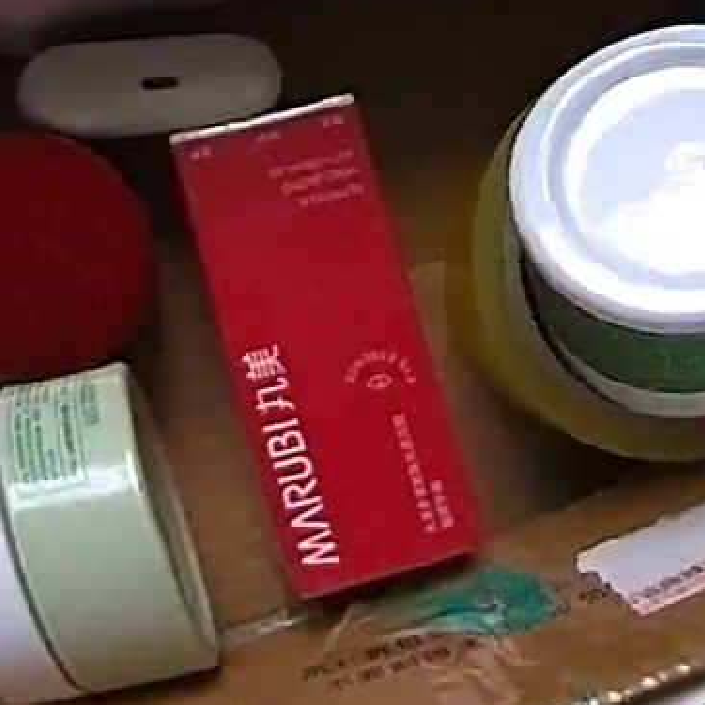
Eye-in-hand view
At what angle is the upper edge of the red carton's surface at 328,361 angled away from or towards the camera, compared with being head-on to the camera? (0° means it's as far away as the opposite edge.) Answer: towards the camera by 1 degree
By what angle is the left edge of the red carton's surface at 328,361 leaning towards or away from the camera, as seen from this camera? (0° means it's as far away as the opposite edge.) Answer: towards the camera by 6 degrees
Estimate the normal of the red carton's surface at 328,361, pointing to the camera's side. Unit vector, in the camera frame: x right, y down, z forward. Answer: (0.13, 0.02, -0.99)
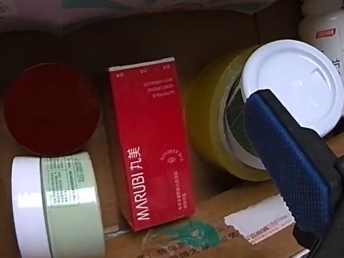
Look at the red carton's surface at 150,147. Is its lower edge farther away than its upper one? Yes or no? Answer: yes
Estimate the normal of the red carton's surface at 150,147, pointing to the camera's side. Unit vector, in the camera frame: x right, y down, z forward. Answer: (0.38, 0.13, -0.92)
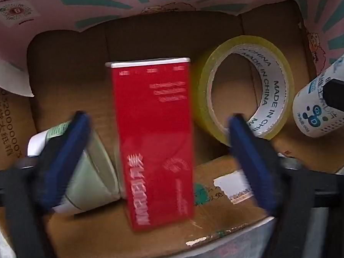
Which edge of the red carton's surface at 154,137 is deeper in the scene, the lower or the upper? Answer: the lower edge
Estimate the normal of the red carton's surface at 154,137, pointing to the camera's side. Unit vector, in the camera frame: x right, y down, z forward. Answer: (0.18, 0.30, -0.94)
